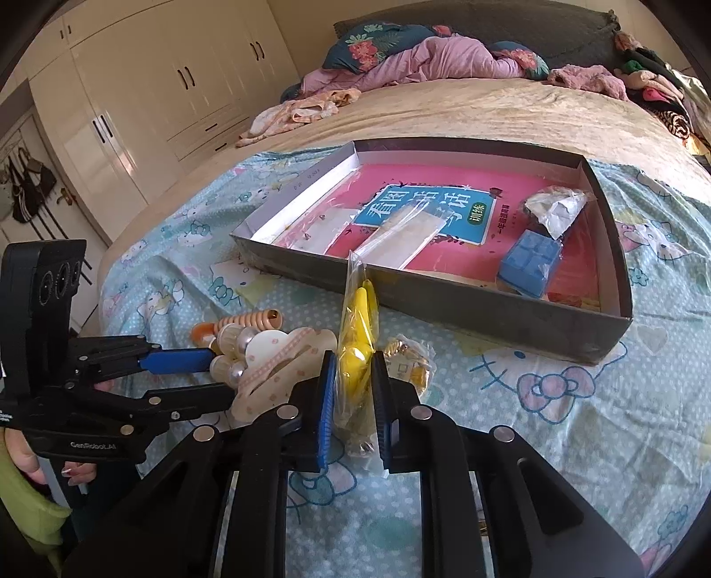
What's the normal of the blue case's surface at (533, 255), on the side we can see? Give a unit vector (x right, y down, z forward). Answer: (-0.30, -0.66, -0.69)
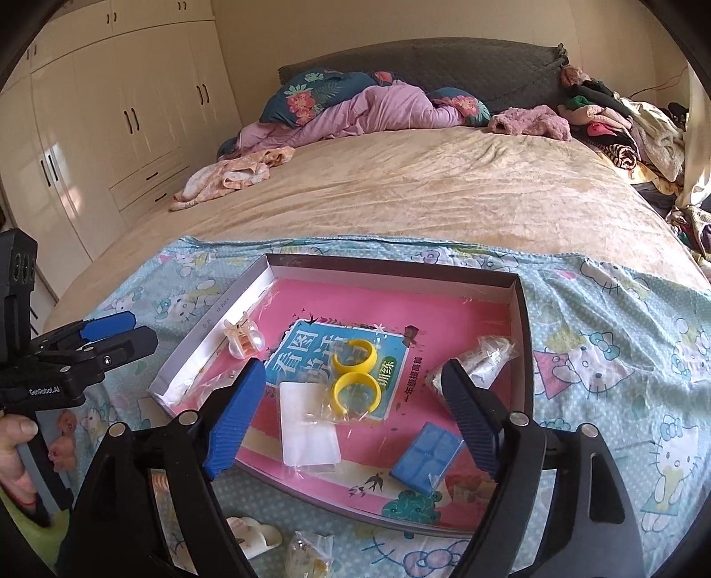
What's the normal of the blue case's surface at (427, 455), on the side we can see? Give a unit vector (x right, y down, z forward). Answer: (-0.20, -0.73, -0.65)
